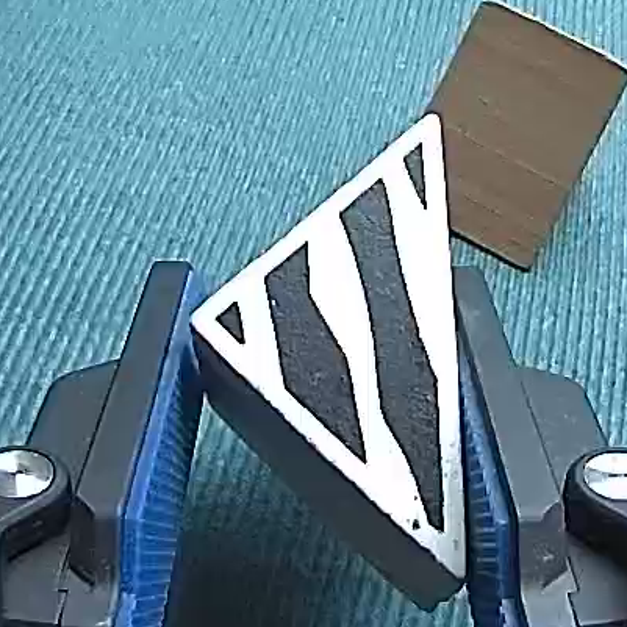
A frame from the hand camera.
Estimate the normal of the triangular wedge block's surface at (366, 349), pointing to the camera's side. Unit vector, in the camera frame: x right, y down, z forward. [0.08, -0.40, -0.91]
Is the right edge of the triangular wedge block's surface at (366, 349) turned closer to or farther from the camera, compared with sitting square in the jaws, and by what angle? farther by 3°
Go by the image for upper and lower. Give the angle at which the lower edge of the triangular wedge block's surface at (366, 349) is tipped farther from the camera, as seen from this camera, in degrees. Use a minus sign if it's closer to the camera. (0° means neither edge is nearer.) -22
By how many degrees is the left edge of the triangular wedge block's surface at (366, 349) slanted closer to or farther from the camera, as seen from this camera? closer by 8°
